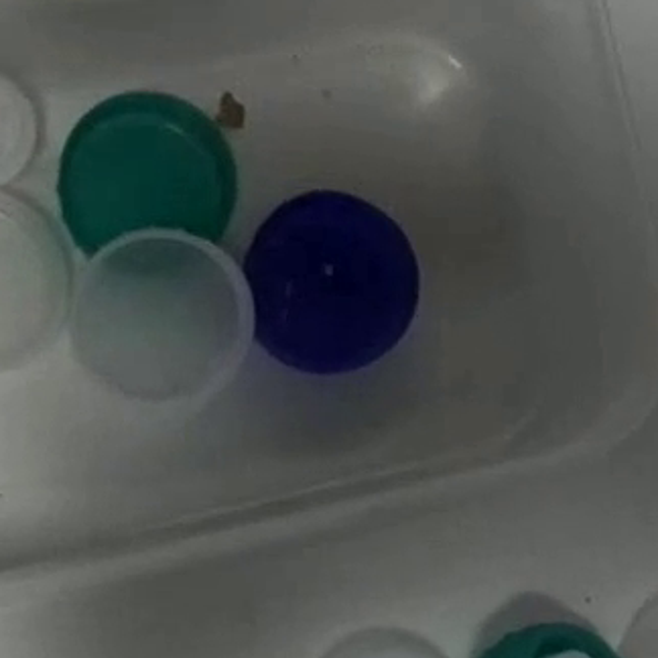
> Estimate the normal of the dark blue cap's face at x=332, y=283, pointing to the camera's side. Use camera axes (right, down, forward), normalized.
[0.31, -0.18, -0.93]
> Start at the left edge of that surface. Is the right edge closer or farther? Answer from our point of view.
farther
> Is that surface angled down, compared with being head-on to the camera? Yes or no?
no
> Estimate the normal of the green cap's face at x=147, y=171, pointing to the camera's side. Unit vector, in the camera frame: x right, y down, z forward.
[0.34, -0.19, -0.92]
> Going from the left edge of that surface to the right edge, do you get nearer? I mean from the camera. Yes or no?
no
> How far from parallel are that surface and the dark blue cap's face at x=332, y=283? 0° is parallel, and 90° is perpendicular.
2°
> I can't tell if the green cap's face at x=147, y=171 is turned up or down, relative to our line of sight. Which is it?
up
